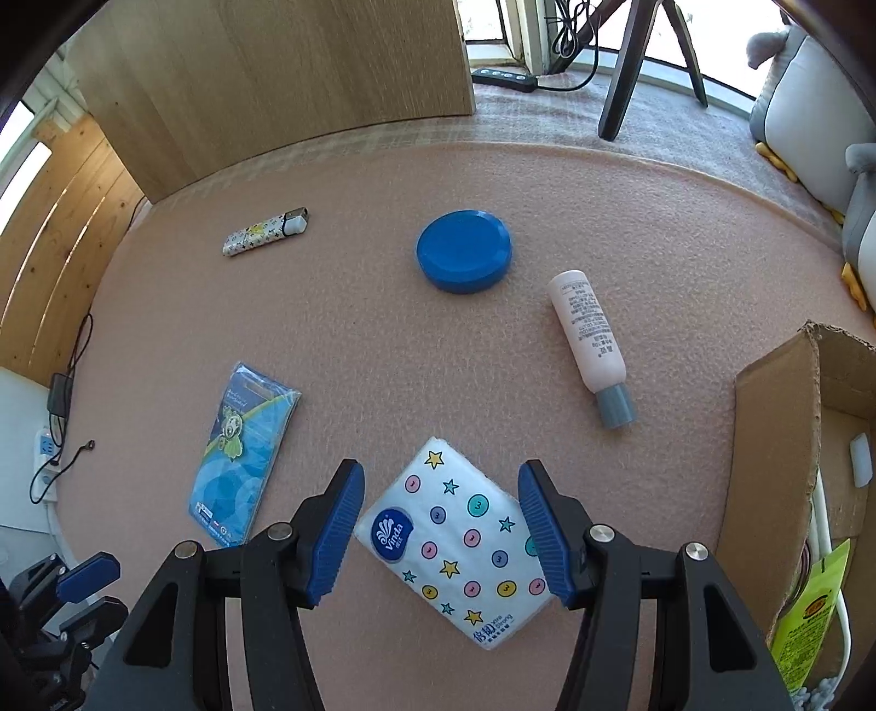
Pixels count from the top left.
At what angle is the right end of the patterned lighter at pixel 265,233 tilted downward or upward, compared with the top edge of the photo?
upward by 20 deg
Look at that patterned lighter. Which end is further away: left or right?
the left end
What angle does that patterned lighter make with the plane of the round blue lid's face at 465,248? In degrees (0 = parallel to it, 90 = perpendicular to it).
1 deg
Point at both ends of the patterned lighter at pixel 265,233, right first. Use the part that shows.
309,217 and 221,250
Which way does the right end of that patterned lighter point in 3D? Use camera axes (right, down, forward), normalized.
(0.98, -0.08, -0.19)
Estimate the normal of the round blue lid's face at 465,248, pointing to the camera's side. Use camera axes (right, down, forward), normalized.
(-0.22, -0.31, -0.92)
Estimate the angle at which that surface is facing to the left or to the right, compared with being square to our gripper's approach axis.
to the left by 15 deg
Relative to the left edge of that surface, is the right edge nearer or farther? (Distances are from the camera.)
nearer
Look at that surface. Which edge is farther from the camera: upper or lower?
the upper edge
